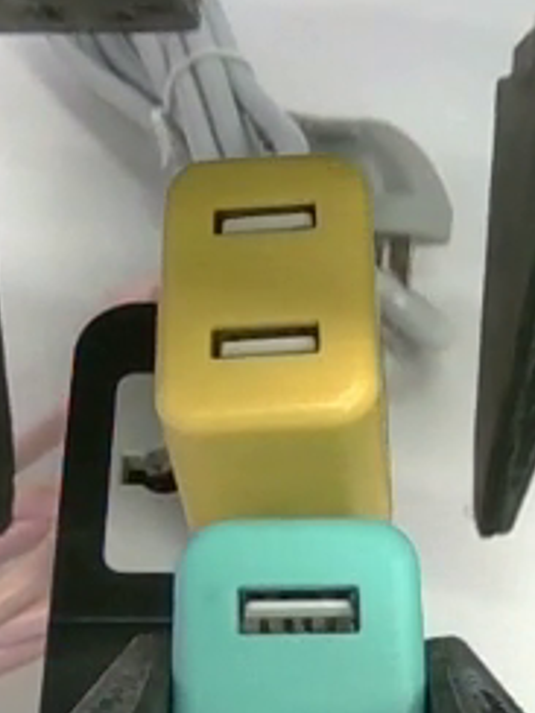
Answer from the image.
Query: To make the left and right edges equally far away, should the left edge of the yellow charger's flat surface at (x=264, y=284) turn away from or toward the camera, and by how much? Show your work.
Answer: Normal (right, down, forward): x=-0.10, y=-0.52, z=-0.85
Result: Turn it toward the camera by 7°.
